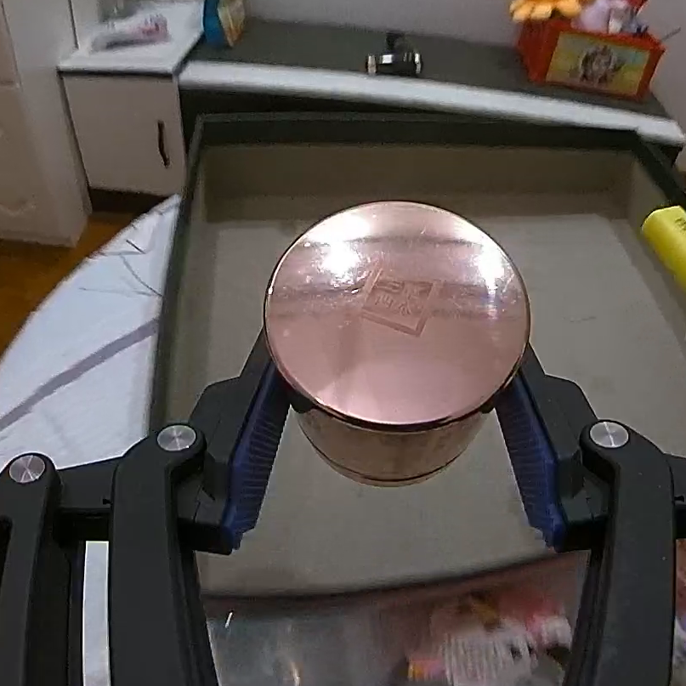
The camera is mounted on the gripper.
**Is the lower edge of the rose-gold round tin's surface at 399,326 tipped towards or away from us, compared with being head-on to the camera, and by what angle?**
26° towards

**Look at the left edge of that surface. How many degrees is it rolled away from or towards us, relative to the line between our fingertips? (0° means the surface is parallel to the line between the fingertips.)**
4° towards

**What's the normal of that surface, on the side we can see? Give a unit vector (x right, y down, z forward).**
(0.02, -0.41, -0.91)

